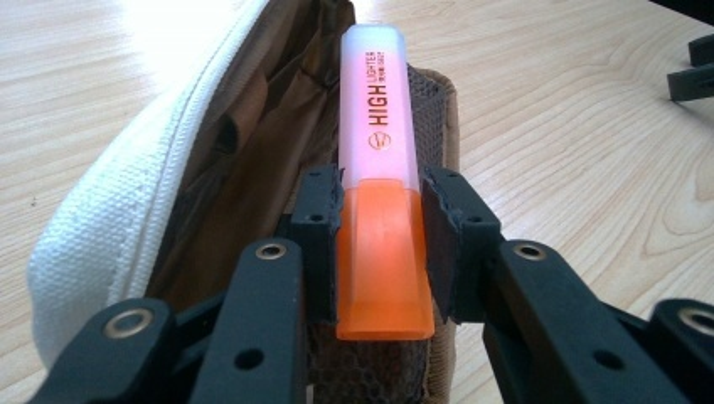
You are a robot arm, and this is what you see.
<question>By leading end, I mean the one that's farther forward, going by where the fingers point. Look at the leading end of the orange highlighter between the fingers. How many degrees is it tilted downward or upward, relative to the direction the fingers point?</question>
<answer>42 degrees up.</answer>
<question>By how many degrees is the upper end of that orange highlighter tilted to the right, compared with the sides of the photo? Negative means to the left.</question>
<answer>-2</answer>
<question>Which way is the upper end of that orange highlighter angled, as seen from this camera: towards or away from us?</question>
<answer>Away.</answer>
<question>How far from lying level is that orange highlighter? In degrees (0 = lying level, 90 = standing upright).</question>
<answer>8 degrees.</answer>
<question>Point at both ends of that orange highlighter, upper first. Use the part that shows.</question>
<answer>x=372, y=24 and x=384, y=340</answer>
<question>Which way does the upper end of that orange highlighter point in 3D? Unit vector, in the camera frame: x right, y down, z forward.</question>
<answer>(0.00, -0.86, 0.51)</answer>
